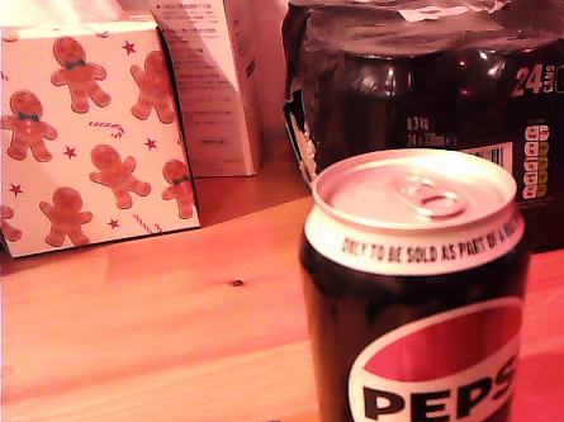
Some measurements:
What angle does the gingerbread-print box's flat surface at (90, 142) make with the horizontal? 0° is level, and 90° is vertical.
90 degrees
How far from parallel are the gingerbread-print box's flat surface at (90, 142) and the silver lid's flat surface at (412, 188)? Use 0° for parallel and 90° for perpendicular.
86 degrees
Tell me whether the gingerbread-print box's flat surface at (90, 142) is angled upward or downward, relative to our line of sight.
Downward
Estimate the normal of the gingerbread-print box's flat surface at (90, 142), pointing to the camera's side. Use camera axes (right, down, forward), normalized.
(0.21, 0.37, -0.90)
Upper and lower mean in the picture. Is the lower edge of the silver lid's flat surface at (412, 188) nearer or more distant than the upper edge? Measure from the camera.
Nearer
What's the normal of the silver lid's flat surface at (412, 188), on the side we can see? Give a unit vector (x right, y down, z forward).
(-0.10, -0.88, -0.47)
